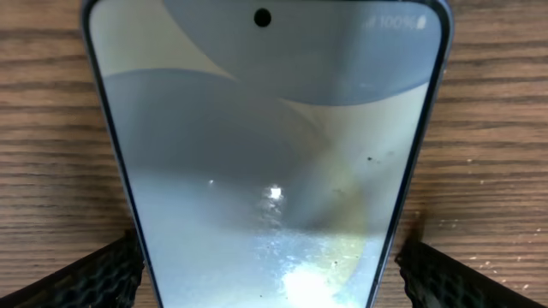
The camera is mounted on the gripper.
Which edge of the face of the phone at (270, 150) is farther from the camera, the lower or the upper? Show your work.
Normal (right, down, forward): x=-0.01, y=0.45, z=-0.89
Result: Lower
